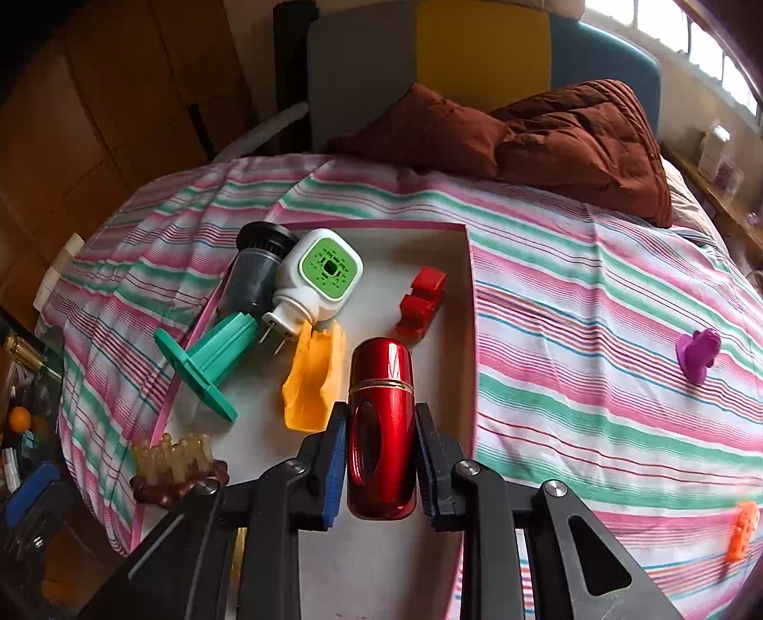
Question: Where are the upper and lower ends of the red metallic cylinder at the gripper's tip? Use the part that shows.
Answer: (x=379, y=337) and (x=382, y=520)

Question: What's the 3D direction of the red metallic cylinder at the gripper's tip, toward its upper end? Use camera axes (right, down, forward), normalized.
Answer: (-0.02, -0.85, 0.52)

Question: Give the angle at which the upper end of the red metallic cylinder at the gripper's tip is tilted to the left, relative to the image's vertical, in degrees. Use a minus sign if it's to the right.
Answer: 1

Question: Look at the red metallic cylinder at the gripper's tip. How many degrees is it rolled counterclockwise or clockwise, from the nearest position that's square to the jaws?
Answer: 1° counterclockwise

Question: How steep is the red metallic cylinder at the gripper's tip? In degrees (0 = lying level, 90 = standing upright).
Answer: 7°

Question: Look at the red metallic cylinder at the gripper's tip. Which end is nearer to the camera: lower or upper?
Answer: the lower end

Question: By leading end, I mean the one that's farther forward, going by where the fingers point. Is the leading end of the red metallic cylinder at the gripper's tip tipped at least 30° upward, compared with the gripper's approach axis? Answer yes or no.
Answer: yes

